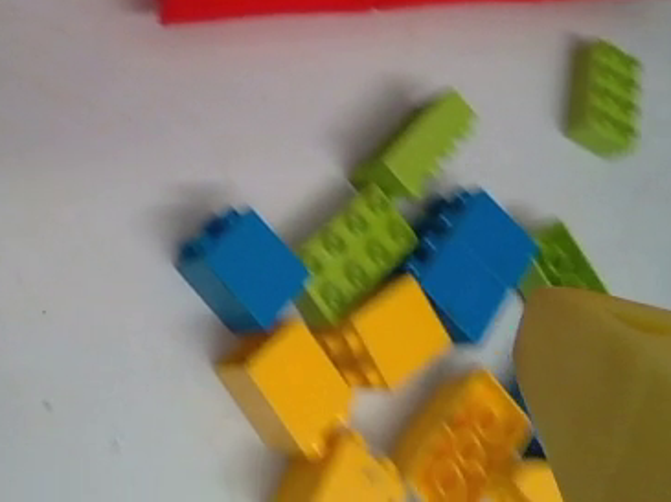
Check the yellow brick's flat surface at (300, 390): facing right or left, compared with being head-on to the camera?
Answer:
Right.
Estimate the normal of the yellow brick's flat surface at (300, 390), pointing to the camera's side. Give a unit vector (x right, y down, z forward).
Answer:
(0.51, -0.17, -0.85)
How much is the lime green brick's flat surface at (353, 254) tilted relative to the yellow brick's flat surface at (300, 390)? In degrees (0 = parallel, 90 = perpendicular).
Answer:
2 deg.
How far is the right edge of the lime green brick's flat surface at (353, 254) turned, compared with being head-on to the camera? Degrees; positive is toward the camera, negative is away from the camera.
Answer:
-34
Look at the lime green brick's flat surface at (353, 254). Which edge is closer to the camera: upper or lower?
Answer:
The lower edge.
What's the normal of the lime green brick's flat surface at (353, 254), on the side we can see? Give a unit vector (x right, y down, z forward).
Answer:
(0.53, -0.16, -0.83)
